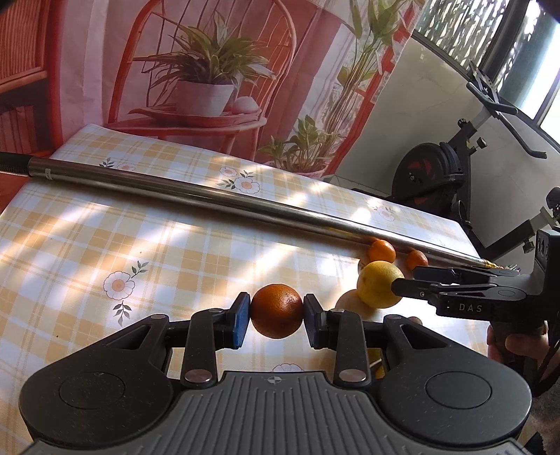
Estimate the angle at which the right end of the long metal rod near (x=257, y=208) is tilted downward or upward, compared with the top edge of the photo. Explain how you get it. Ends: right (x=487, y=266); left (x=27, y=165)
Result: down by 12°
